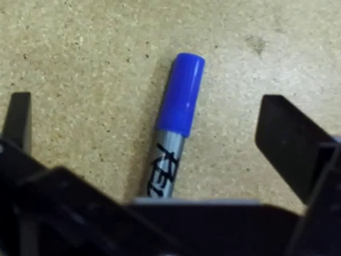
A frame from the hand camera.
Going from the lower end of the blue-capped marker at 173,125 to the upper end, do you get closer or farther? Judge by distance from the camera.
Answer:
Farther.
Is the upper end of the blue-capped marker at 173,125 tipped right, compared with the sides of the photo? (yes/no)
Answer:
Yes.
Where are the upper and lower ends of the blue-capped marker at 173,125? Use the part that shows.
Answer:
191,54 and 154,200
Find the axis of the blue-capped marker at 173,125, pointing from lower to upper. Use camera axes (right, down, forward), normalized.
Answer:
[0.25, -0.95, 0.18]
